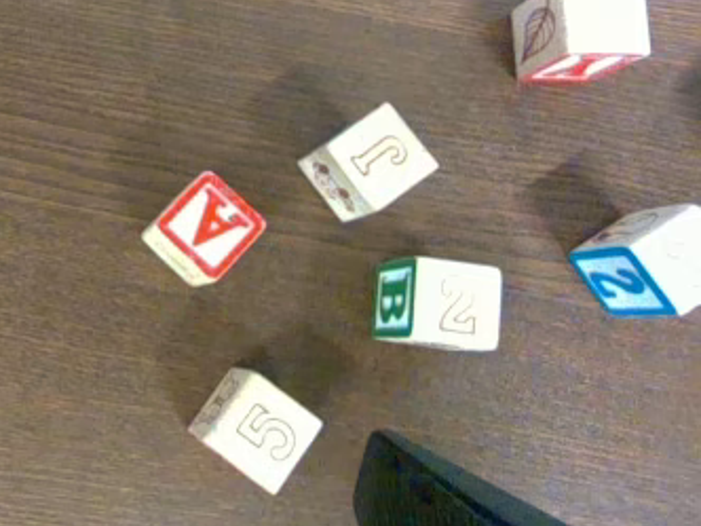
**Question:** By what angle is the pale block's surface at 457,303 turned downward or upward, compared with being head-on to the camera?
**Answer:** 5° upward.

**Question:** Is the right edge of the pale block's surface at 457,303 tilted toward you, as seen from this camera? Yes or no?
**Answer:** No.

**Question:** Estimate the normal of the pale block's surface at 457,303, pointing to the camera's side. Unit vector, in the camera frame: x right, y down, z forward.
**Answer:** x=0.39, y=-0.12, z=-0.91

